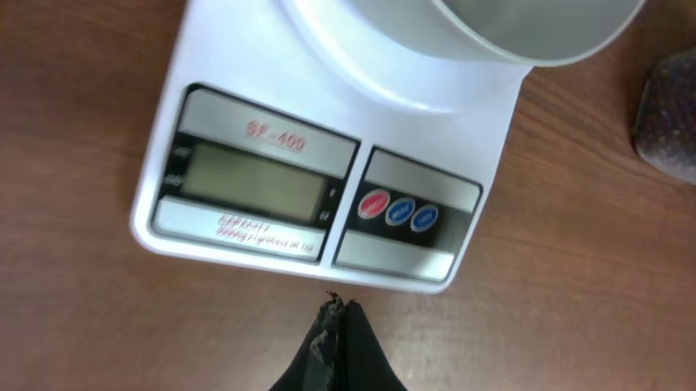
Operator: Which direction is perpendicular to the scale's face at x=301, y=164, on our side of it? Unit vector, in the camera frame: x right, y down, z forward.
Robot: x=0.38, y=0.24, z=-0.89
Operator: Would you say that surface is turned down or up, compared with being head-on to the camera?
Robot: down
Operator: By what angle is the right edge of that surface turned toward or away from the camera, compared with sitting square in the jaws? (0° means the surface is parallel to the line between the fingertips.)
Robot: away by 23 deg
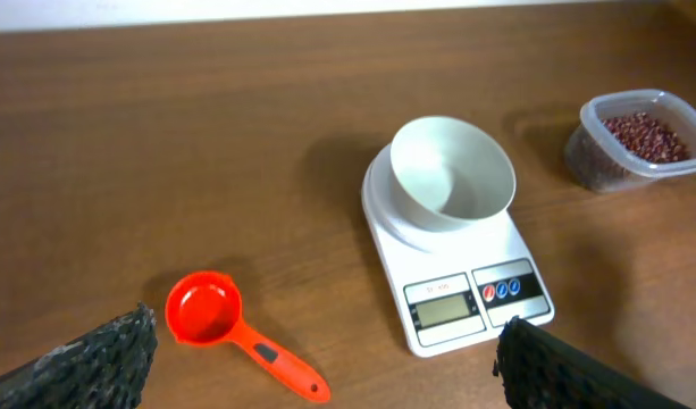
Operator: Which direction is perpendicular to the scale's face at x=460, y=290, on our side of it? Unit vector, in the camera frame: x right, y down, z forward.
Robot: x=0.21, y=-0.43, z=-0.88
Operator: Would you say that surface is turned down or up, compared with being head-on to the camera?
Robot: up
